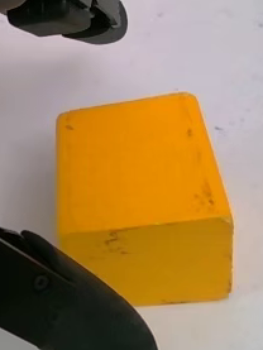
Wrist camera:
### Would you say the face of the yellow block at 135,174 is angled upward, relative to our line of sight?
yes

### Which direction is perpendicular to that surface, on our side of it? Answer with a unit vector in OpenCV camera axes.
(-0.15, -0.57, -0.81)

